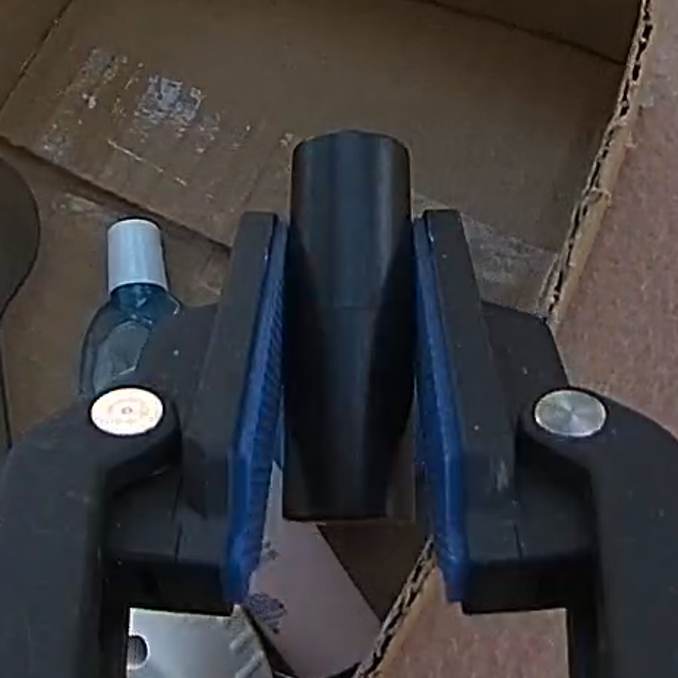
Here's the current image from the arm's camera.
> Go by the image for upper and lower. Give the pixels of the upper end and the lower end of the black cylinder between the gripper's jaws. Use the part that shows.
<352, 132> and <343, 521>
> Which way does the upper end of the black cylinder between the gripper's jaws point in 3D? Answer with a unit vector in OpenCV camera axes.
(0.02, -0.98, 0.19)
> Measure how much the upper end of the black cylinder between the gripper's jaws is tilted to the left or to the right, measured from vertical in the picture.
Right by 1°.
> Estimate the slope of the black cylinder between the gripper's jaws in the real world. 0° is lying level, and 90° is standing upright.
1°.
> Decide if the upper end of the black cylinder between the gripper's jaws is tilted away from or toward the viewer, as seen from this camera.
Away.
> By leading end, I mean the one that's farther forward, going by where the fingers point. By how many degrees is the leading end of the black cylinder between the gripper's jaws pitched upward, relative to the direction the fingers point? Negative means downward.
43
